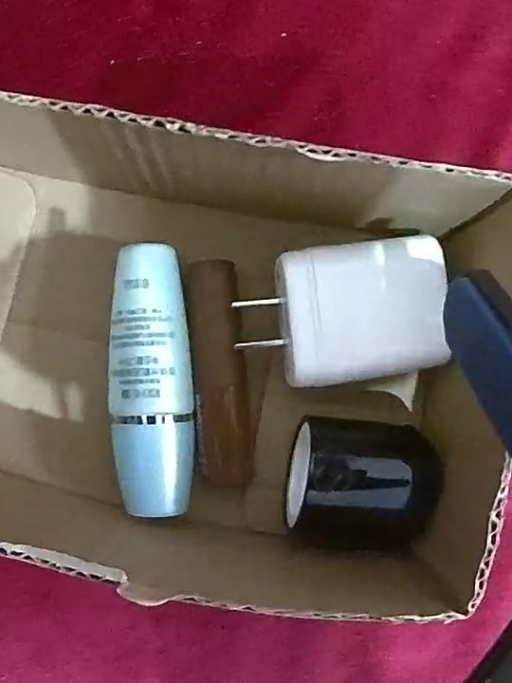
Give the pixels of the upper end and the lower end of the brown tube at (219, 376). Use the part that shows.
(207, 259) and (232, 491)
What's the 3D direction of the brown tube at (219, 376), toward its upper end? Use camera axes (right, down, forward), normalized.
[-0.11, -0.99, -0.04]
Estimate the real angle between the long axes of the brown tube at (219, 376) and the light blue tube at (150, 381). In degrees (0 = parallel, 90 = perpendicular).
7 degrees
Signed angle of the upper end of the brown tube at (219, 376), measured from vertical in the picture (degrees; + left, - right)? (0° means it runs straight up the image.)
6
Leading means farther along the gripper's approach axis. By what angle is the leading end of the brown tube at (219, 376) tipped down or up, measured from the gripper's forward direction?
54 degrees up
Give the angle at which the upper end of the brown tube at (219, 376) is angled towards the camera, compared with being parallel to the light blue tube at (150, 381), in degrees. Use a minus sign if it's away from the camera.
7
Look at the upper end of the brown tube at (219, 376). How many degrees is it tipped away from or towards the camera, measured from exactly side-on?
5 degrees towards
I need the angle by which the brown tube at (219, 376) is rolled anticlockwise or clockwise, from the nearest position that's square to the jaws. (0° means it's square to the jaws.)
7 degrees anticlockwise
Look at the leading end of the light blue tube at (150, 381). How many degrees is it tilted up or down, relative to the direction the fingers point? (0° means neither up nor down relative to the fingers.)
47 degrees up
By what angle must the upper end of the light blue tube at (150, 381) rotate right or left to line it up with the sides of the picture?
turn it 3 degrees right
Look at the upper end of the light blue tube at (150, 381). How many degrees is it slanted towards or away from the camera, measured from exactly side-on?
1 degree away
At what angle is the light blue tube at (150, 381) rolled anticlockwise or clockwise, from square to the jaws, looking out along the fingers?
6 degrees anticlockwise
